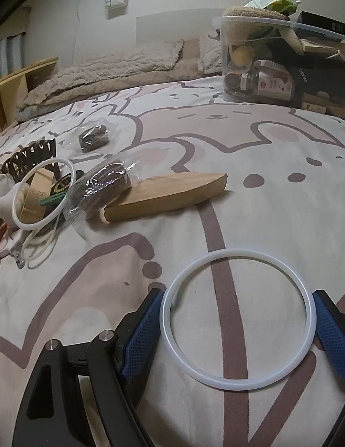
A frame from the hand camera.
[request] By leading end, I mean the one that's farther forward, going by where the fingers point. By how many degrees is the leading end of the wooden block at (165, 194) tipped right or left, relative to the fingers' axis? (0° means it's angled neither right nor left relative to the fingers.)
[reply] right by 70 degrees
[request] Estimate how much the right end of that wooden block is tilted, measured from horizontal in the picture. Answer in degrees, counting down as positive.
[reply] -15
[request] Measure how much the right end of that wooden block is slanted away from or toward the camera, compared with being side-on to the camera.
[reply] 0 degrees
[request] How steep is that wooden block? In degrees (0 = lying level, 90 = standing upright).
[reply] 0 degrees
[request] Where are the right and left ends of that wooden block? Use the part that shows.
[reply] (228, 179) and (103, 212)
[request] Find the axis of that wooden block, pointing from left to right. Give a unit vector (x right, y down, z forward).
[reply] x=0.97, y=-0.26, z=-0.01
